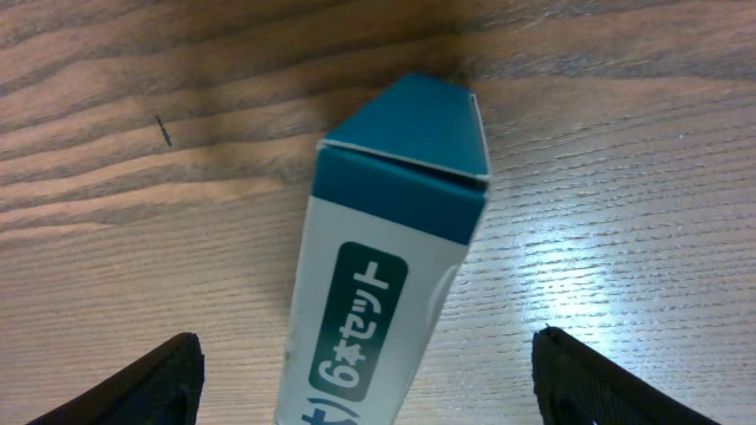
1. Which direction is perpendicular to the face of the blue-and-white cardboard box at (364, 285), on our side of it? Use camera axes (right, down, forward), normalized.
[-0.17, 0.44, -0.88]
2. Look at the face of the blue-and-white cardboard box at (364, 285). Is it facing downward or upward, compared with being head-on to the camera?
Down
